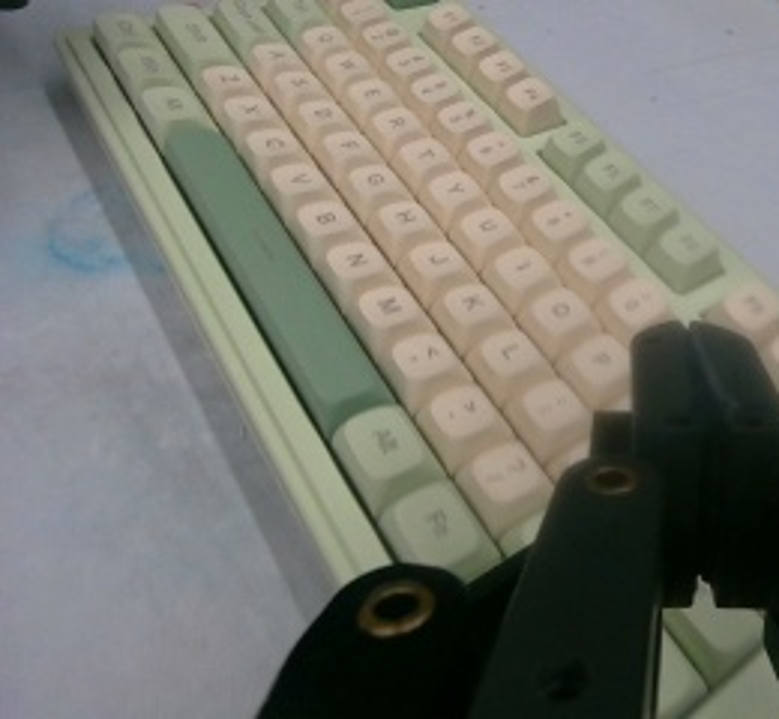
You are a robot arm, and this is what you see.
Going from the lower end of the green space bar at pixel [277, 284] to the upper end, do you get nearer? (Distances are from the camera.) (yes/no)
no

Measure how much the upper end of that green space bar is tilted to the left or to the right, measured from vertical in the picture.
31° to the left

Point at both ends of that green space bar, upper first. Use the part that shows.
[181, 125] and [361, 422]

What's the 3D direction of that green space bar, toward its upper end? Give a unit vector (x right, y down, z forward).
[-0.43, -0.69, 0.58]

